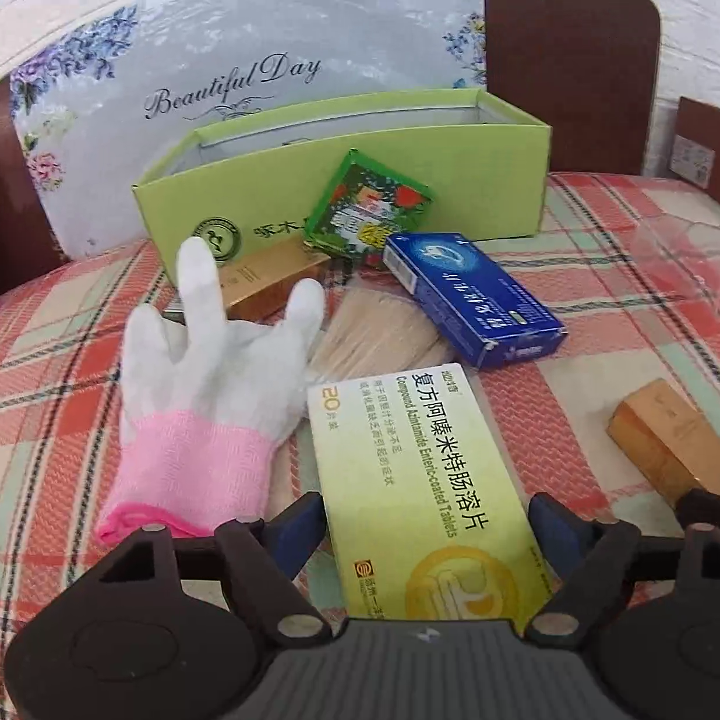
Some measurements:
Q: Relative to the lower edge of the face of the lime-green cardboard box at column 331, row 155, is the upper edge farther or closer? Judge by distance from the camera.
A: closer
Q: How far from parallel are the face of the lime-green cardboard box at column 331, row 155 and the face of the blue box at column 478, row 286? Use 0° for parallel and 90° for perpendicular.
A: 86°
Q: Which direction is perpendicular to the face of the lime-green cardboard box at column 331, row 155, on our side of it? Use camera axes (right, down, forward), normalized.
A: (0.09, 0.71, -0.70)
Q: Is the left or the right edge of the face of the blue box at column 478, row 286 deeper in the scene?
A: right
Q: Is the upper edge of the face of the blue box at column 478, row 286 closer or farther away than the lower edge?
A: farther away
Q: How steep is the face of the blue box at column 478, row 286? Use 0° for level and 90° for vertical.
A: 12°
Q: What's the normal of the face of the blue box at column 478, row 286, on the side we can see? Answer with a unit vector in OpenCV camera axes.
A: (0.08, -0.75, -0.65)
